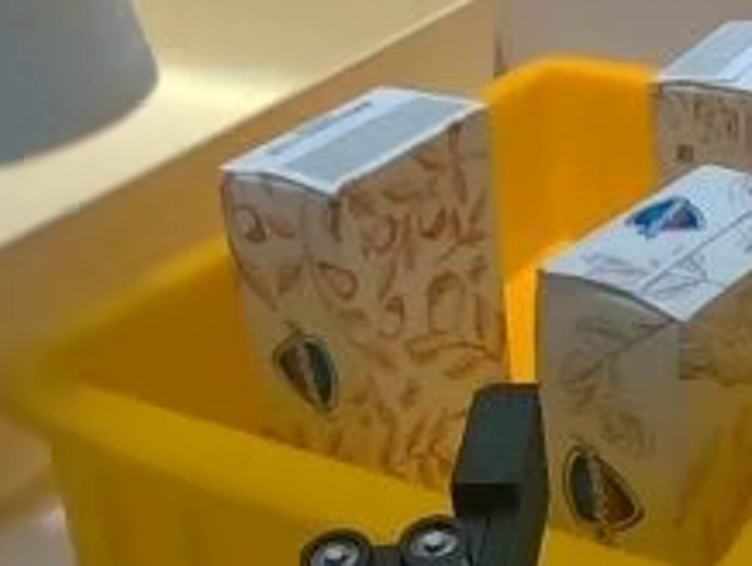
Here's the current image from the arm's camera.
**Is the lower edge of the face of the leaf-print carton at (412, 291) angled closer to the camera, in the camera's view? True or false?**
false

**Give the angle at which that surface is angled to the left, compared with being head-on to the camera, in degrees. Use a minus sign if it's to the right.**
-54

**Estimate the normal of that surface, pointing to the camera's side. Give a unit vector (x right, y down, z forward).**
(0.78, 0.19, -0.60)

